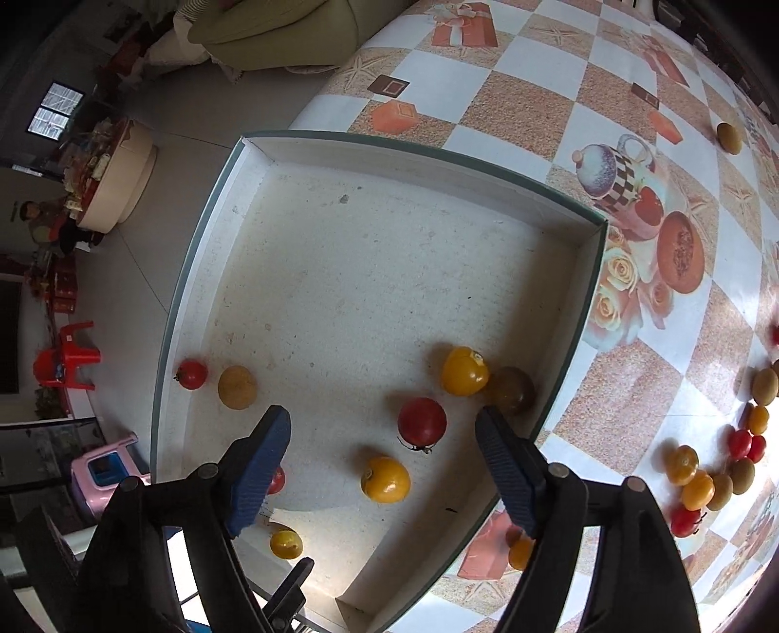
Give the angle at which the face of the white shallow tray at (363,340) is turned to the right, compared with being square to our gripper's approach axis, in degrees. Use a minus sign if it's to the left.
-17
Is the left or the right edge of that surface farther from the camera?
The left edge.
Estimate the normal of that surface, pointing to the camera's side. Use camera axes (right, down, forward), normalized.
x=-0.26, y=-0.08, z=-0.96
